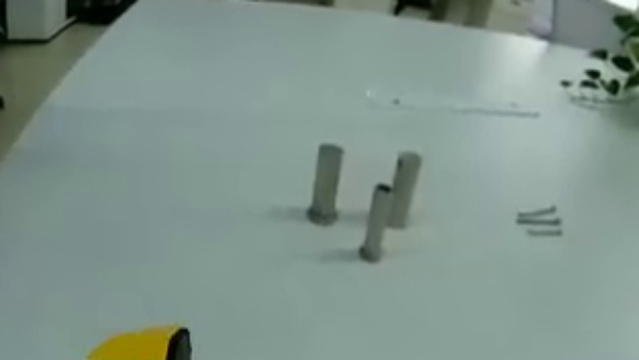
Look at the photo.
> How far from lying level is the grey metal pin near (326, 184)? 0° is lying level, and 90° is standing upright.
88 degrees
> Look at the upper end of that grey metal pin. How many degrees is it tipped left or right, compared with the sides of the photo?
right by 9 degrees
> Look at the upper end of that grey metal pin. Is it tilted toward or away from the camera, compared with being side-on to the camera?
toward
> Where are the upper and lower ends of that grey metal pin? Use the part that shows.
(332, 144) and (320, 225)
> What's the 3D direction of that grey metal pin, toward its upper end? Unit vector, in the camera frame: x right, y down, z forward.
[0.12, -0.83, -0.54]
